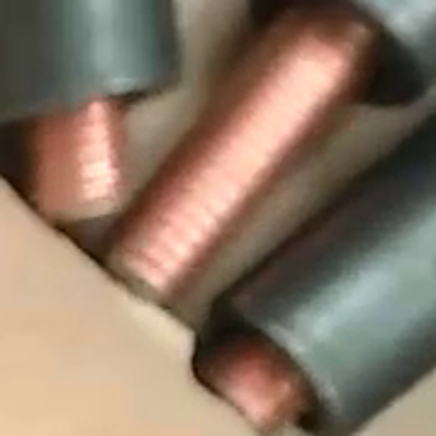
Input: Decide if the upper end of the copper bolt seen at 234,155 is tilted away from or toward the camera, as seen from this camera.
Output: Away.
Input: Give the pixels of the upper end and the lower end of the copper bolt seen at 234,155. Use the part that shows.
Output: 356,11 and 126,283
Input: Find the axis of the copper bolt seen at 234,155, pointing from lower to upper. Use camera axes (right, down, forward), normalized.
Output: [0.64, -0.76, 0.15]
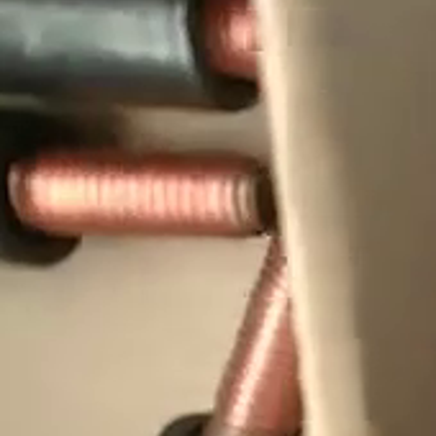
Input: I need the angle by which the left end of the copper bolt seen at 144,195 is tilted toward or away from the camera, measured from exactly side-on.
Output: 29° away.
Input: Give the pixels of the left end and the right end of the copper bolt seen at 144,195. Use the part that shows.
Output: 7,190 and 270,200
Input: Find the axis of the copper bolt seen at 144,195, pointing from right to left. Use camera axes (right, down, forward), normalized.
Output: [-0.90, 0.00, 0.44]
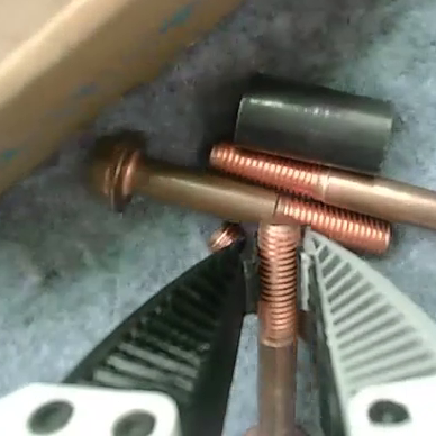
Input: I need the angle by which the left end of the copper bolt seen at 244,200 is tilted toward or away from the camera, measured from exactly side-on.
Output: 2° away.
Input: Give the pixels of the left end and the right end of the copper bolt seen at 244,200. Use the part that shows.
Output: 91,164 and 391,235
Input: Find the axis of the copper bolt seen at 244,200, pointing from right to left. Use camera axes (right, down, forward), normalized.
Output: [-0.97, -0.23, 0.07]
